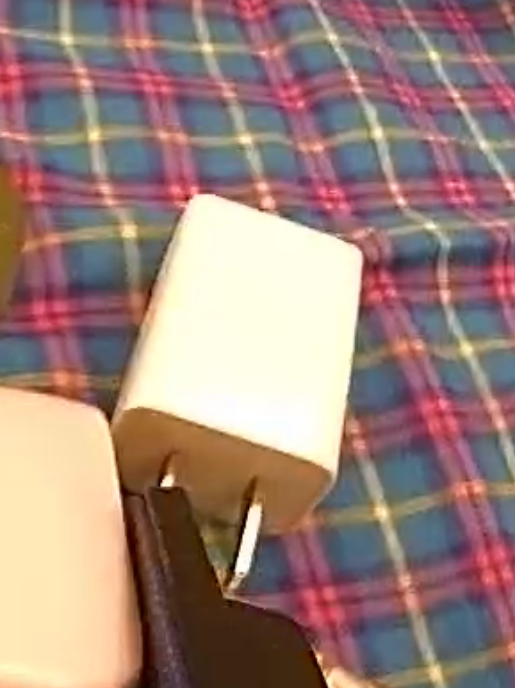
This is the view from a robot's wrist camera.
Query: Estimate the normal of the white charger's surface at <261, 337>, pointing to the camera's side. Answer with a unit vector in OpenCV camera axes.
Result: x=0.32, y=-0.56, z=-0.77
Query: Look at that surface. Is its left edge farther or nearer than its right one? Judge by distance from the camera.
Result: nearer
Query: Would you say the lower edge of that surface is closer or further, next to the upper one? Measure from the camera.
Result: closer
